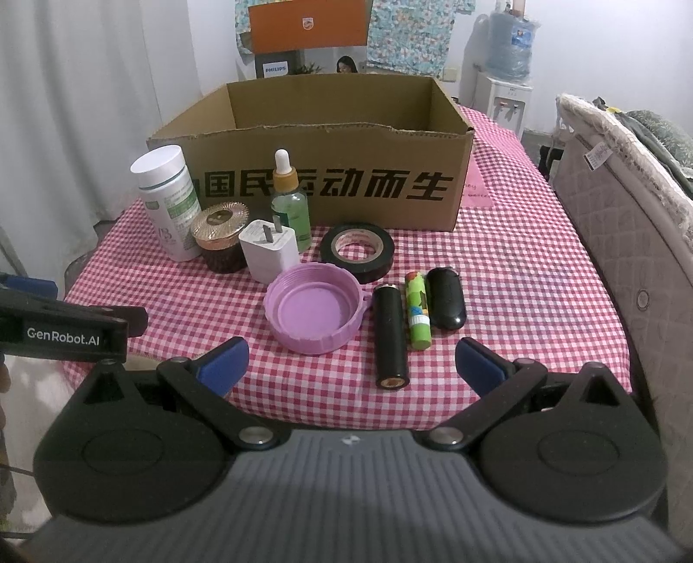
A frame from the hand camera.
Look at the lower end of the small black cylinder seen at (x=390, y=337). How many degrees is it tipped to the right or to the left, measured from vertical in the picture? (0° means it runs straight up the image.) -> Right by 4°.
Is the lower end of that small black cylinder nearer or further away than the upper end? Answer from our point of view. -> Nearer.
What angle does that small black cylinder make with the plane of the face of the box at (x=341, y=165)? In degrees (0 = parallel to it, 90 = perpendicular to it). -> 85°.
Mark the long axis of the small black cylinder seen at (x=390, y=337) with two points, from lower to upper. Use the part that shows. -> (x=394, y=389) and (x=385, y=284)
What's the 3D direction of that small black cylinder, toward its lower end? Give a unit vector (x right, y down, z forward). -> [-0.02, 0.75, -0.67]
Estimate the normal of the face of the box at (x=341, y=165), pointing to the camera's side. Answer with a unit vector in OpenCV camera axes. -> [-0.09, 0.77, -0.63]
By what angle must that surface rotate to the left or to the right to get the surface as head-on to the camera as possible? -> Turn it right by 7°.
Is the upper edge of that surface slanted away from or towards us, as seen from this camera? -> Towards.
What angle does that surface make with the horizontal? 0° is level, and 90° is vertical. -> 87°.
